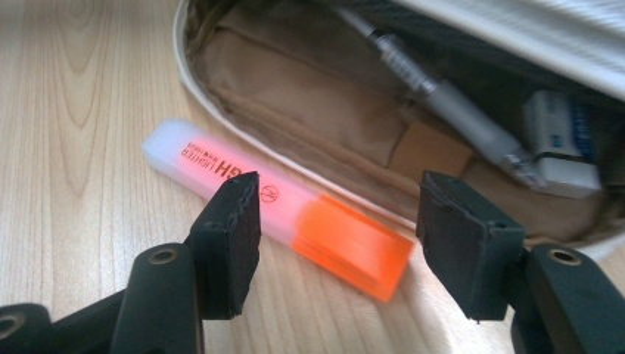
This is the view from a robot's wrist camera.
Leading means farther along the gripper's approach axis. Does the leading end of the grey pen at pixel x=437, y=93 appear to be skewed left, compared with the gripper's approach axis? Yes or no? Yes
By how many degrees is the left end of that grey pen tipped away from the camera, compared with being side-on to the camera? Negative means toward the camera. 23
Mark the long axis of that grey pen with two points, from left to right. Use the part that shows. x=339, y=6 and x=542, y=188
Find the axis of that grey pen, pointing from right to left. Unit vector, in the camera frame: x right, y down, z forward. x=-0.55, y=-0.73, z=0.39
